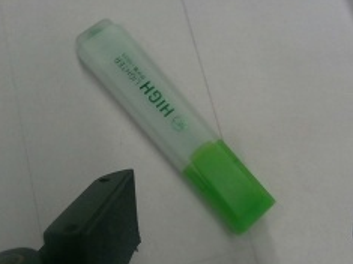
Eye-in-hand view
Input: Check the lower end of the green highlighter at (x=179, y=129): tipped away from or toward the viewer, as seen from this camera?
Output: toward
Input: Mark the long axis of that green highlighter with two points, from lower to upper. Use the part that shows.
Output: (x=259, y=218) and (x=87, y=28)
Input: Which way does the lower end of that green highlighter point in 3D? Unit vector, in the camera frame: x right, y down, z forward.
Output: [0.65, 0.72, -0.24]
